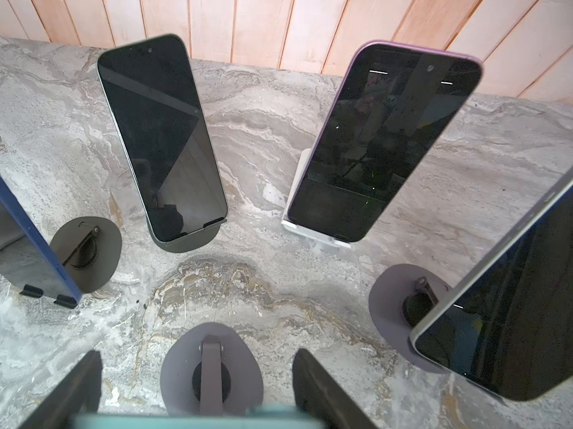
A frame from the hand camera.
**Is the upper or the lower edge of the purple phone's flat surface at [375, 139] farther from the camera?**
lower

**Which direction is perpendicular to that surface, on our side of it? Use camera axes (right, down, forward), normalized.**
[-0.12, 0.59, -0.79]

